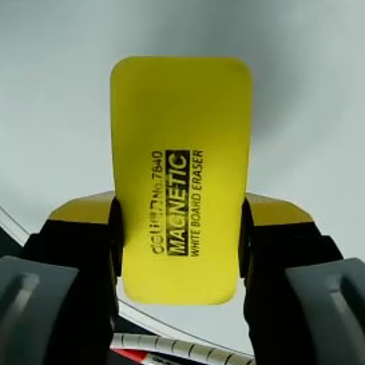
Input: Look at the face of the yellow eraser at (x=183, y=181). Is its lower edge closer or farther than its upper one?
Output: Farther.
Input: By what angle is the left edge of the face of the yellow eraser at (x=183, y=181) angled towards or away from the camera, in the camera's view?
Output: 0 degrees.
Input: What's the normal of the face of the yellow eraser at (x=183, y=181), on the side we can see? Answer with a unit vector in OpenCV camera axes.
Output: (-0.01, 0.33, -0.94)
